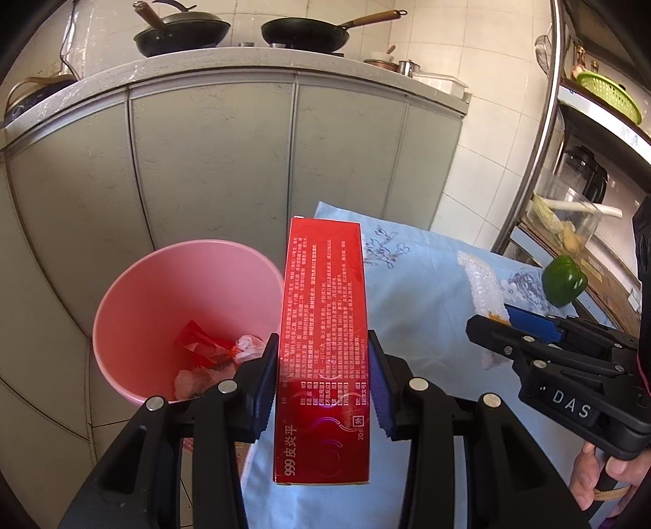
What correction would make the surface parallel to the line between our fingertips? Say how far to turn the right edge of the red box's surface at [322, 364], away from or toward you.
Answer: Turn it toward me by 5 deg.
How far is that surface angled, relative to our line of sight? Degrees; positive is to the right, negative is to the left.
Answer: 5
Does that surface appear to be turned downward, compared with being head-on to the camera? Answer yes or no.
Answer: No.
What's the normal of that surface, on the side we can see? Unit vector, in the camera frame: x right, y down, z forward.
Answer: [0.11, -0.52, -0.85]
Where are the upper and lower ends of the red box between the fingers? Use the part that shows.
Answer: [326, 217] and [320, 485]
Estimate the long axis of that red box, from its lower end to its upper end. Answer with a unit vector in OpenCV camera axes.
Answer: [0.02, -0.85, 0.52]
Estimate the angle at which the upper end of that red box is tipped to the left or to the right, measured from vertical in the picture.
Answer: To the right by 1 deg.
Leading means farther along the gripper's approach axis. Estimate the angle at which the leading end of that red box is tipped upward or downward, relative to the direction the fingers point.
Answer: Upward by 46 deg.
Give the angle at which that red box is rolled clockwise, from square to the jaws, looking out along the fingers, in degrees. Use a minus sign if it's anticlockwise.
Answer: 2
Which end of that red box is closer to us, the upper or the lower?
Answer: The lower end.
